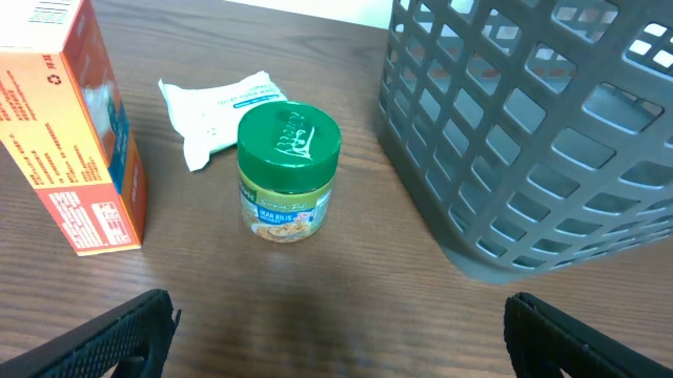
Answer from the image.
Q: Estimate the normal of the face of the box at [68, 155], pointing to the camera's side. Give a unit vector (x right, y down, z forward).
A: x=0.30, y=0.74, z=-0.61
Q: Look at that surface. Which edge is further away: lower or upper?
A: The lower edge.
